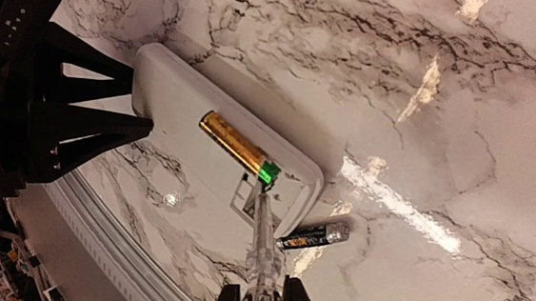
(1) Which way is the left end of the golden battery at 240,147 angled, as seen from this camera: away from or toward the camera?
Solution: away
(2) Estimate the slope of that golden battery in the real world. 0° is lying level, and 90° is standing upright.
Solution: 4°
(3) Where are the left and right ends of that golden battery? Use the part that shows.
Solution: 204,116 and 276,178
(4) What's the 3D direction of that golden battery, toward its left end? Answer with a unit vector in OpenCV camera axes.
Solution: (-0.75, -0.63, 0.19)
